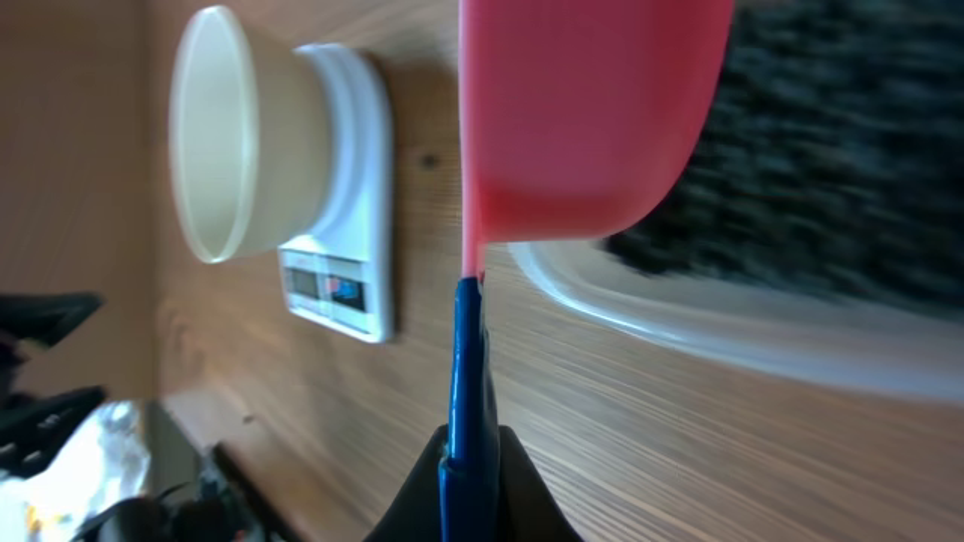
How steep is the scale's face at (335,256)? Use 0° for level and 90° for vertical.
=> 7°
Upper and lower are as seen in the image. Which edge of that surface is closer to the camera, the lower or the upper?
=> upper
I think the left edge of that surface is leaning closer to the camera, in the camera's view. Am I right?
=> nope
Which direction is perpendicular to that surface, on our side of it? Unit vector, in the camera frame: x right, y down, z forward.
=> (-0.71, 0.19, -0.68)
